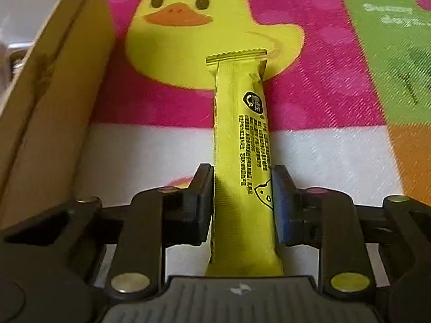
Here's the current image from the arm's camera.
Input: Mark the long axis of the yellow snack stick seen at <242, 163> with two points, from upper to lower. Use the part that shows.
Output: <238, 49> and <246, 277>
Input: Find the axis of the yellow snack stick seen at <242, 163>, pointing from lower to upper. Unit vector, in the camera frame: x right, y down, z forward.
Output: x=0.01, y=-0.86, z=0.52
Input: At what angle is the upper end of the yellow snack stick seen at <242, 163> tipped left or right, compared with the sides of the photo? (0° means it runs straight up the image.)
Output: 2° left
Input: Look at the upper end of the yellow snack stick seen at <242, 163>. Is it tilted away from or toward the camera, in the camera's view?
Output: away
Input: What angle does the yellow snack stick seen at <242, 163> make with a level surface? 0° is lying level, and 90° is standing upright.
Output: 2°
